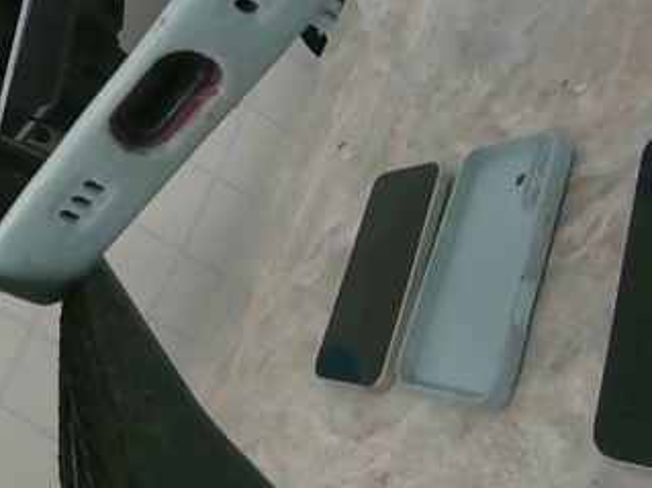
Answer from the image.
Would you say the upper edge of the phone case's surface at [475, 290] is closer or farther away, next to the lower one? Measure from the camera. farther away
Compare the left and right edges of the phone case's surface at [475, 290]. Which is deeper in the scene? the left edge
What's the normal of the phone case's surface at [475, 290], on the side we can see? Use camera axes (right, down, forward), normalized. (-0.75, -0.45, -0.48)
